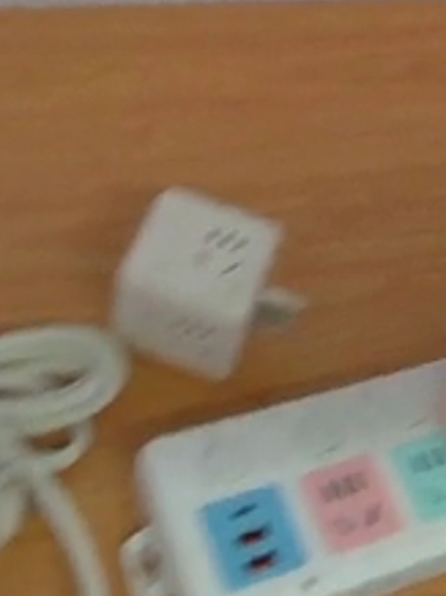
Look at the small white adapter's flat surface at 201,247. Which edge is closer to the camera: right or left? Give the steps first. Normal (right, down, forward): [0.14, -0.57, -0.81]
Result: Left.
